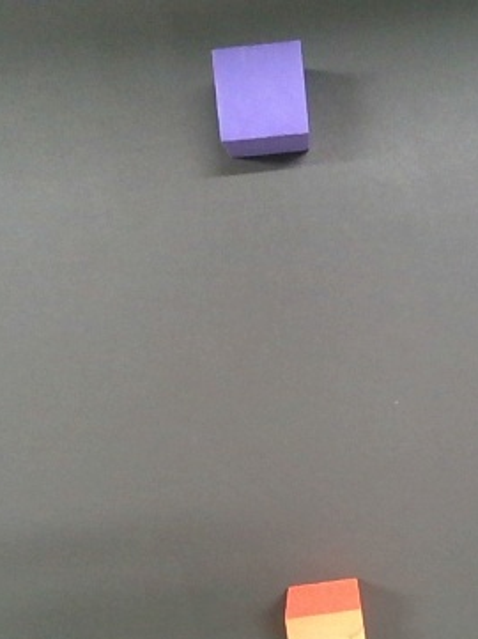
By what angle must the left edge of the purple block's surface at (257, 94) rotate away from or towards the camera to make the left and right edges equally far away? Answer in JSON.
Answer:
{"turn": "towards", "degrees": 5}
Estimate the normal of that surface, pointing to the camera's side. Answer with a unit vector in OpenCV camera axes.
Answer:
[-0.12, 0.07, -0.99]
